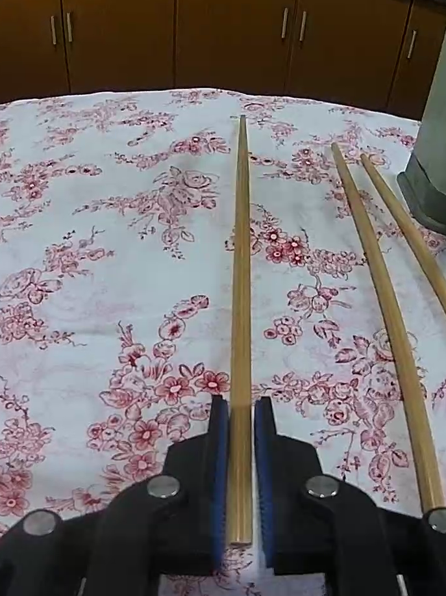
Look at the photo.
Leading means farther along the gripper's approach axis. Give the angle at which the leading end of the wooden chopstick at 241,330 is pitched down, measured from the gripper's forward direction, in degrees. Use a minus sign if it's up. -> -33
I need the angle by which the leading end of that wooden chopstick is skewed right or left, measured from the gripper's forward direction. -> right by 1°
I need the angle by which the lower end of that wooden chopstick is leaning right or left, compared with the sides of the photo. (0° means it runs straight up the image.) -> 0°
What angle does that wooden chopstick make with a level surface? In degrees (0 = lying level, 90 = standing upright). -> 3°
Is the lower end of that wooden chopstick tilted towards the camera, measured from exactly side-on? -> yes
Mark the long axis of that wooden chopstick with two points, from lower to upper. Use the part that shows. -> 240,544 and 242,115
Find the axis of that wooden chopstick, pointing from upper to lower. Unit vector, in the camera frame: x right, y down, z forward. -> (-0.03, 0.73, -0.69)
